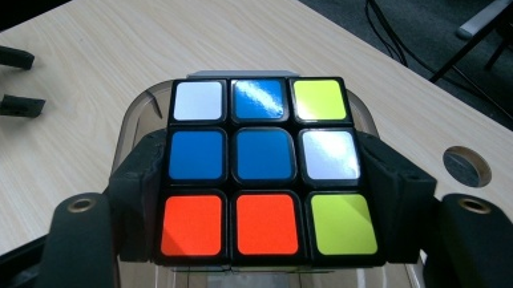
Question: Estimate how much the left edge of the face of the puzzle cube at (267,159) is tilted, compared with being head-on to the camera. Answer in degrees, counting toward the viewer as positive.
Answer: 6

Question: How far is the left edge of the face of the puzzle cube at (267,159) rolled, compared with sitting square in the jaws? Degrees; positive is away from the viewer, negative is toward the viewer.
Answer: 2

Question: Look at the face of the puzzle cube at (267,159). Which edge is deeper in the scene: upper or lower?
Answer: The upper edge

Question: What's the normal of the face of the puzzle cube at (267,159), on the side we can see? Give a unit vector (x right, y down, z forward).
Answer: [0.06, -0.47, -0.88]

